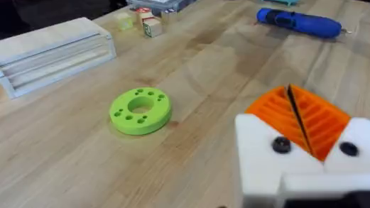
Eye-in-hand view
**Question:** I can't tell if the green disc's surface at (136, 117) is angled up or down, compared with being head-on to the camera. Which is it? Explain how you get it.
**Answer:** Normal (right, down, forward): (-0.06, -0.73, -0.68)
Result: Up

